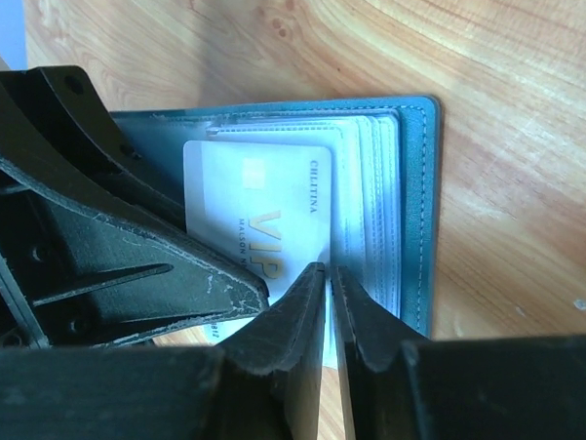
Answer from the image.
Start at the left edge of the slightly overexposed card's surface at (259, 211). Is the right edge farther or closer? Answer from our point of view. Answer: Closer.
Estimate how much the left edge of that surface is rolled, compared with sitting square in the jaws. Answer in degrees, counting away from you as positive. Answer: 8
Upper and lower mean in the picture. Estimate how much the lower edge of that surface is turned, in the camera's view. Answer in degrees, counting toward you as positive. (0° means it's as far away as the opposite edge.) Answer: -11
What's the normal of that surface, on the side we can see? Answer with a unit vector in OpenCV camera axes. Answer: [-0.25, 0.20, -0.95]
